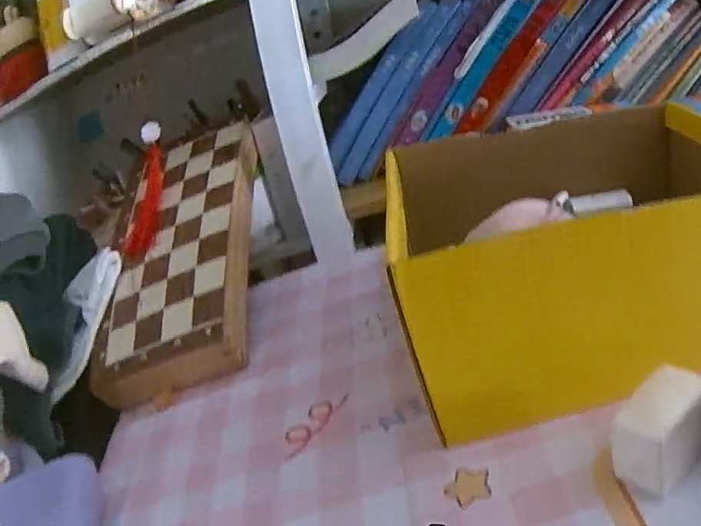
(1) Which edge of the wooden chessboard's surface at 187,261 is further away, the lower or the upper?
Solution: Upper
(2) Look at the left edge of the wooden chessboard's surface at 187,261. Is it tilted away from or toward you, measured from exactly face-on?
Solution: Away
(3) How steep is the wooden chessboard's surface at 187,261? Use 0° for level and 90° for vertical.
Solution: 25°
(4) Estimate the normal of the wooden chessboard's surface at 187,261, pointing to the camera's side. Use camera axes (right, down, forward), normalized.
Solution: (-0.28, -0.60, -0.75)
